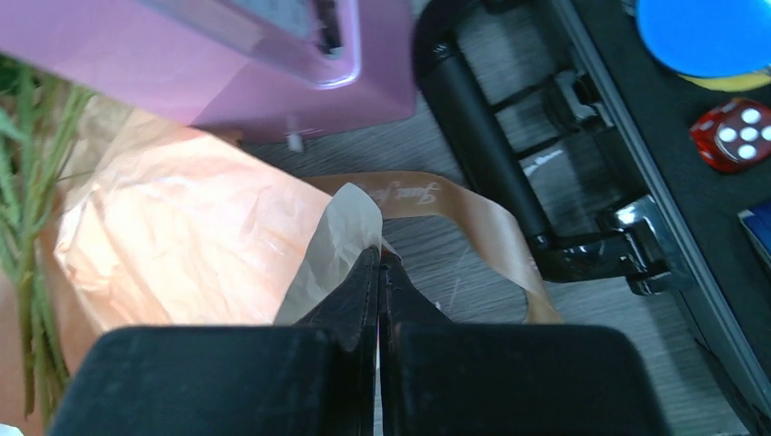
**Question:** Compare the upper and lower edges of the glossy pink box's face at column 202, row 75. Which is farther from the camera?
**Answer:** Lower.

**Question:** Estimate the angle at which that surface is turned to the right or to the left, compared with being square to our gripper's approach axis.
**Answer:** 7 deg right.

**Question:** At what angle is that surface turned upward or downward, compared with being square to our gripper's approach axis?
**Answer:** 37 deg down.

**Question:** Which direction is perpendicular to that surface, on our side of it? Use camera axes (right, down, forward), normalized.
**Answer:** x=0.10, y=0.99, z=-0.06

